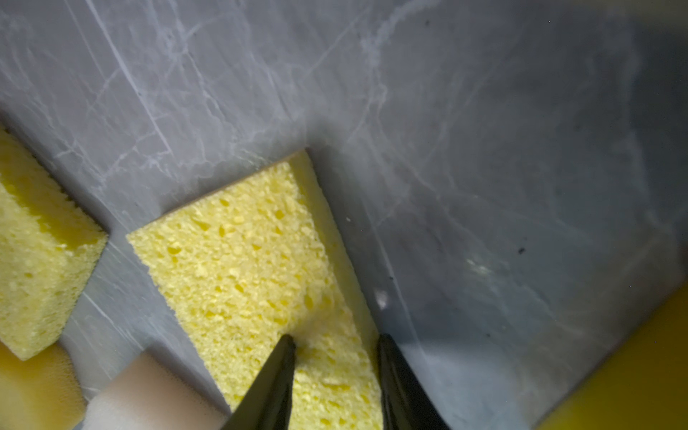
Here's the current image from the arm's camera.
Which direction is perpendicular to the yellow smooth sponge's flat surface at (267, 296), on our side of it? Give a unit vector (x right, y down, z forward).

[-0.19, 0.34, -0.92]

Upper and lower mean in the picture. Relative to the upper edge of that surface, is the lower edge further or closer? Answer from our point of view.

further

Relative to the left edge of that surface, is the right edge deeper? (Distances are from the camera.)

no

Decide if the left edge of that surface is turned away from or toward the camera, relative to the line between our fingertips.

away

